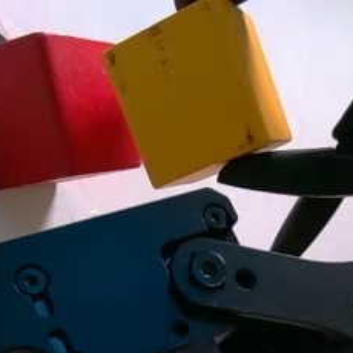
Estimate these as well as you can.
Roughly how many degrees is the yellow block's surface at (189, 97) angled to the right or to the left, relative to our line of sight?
Left by 20°.
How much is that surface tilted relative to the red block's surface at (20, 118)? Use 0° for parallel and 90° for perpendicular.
11°.
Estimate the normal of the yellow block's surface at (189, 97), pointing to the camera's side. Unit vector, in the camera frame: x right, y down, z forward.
[-0.36, 0.07, -0.93]
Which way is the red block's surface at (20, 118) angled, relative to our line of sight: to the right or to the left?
Left.
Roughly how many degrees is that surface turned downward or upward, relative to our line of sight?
Down by 8°.
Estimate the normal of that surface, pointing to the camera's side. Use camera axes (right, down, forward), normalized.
[-0.52, 0.14, -0.84]
